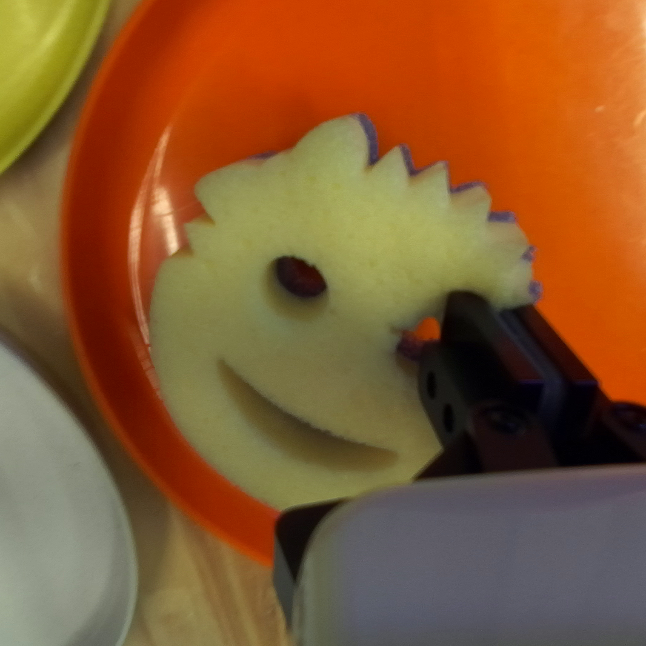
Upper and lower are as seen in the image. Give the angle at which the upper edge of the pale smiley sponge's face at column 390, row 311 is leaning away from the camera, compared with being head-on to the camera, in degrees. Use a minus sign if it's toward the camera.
-20
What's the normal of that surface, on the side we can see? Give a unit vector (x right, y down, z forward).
[-0.17, 0.36, -0.92]
